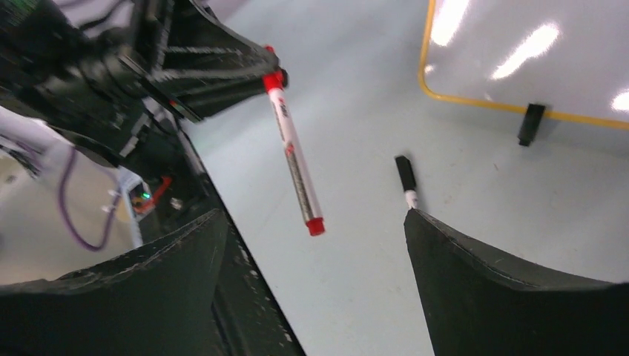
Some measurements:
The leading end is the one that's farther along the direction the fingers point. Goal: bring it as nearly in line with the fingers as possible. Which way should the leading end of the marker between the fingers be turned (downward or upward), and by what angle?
turn it down by 13°
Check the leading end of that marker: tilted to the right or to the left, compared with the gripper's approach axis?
left
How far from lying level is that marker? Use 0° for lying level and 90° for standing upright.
9°
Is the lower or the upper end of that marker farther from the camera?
upper
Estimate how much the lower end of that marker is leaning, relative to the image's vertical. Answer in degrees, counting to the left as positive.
-16
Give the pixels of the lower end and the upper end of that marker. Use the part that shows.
(317,235) and (270,73)
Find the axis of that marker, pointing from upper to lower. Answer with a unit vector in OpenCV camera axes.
(0.27, 0.86, -0.43)
